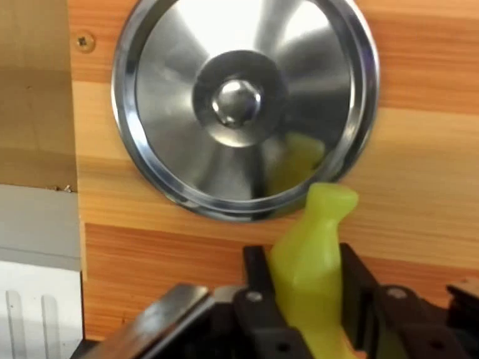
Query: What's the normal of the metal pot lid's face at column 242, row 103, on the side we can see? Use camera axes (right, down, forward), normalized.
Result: (-0.12, 0.27, -0.96)
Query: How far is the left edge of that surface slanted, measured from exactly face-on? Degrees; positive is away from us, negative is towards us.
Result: 7
